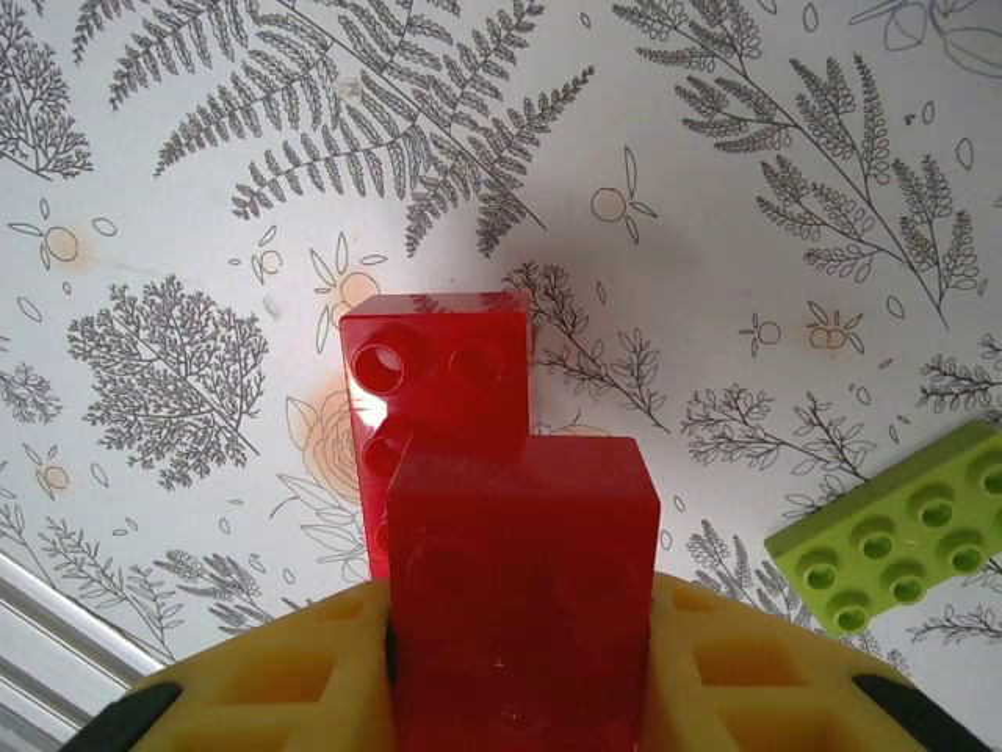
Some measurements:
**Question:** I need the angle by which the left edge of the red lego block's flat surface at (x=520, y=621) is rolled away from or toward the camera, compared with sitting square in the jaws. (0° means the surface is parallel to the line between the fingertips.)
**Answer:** away by 2 deg

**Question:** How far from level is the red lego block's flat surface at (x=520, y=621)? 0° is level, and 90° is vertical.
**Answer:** 7 deg

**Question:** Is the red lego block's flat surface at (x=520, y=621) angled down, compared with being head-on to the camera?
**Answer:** yes

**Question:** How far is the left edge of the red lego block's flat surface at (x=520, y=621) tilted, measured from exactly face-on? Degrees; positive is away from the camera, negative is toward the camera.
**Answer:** 1

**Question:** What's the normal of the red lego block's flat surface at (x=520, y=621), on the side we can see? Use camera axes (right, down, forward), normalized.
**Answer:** x=-0.04, y=0.20, z=-0.98

